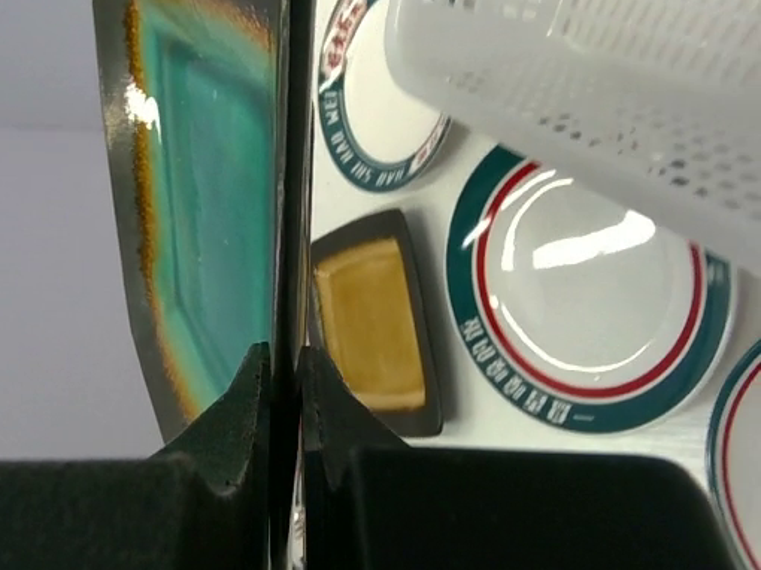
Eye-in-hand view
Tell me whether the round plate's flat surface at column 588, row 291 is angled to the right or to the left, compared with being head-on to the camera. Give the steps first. Normal (right, down, forward): [-0.81, 0.10, -0.58]
Result: to the left
